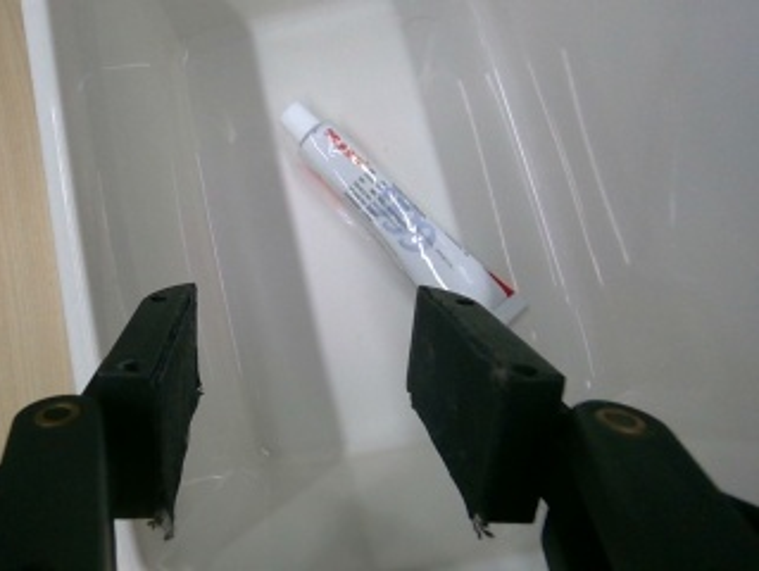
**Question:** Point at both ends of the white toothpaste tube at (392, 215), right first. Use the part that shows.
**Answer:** (507, 323) and (282, 113)

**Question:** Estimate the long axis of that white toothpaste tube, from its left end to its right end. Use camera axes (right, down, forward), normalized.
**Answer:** (0.71, 0.70, 0.06)

